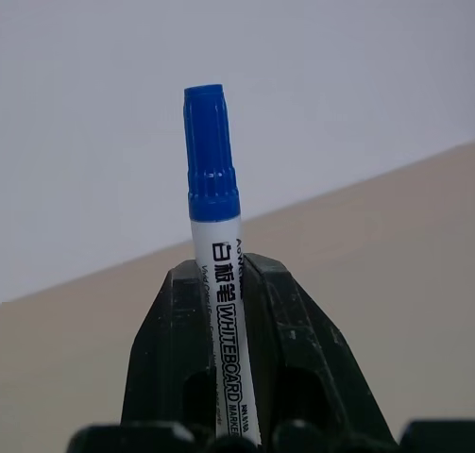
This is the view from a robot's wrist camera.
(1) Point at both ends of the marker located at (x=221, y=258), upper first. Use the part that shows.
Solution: (x=199, y=86) and (x=243, y=445)
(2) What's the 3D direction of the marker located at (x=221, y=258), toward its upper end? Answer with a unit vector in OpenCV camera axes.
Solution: x=-0.11, y=-0.98, z=-0.19
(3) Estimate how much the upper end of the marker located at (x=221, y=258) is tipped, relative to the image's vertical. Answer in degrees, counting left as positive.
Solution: 7
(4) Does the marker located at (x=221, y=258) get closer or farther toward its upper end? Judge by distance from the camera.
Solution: Closer.
